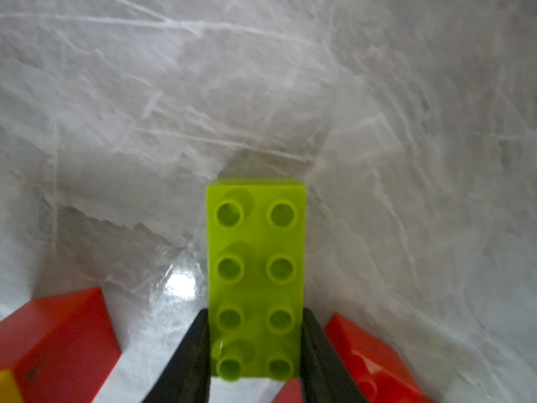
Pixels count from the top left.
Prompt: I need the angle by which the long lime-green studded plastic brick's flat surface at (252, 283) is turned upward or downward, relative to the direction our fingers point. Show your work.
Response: Normal (right, down, forward): x=0.05, y=0.16, z=-0.99
Fingers: x=-0.04, y=-0.52, z=0.86
Result: Upward by 22 degrees.

